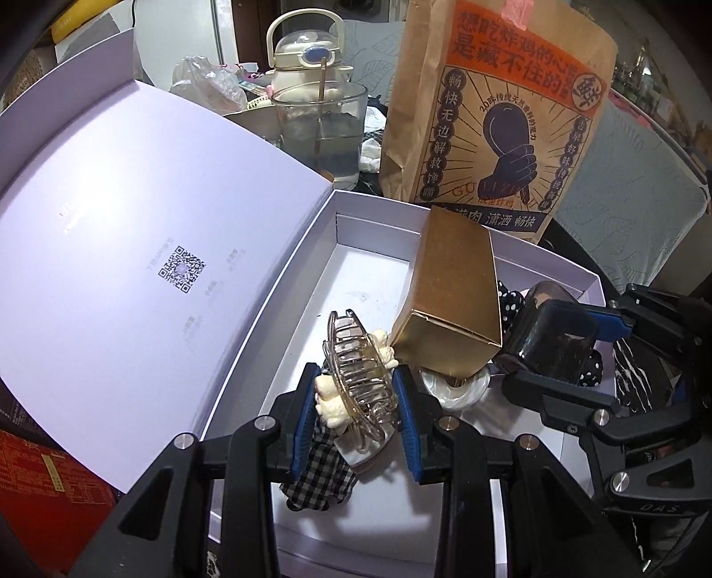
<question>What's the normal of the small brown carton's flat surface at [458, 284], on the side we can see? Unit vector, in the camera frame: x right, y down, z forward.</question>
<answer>(0.18, -0.65, -0.74)</answer>
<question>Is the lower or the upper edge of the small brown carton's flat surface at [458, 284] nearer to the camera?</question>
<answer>the lower edge</answer>
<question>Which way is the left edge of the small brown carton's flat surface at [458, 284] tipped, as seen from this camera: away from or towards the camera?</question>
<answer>towards the camera</answer>
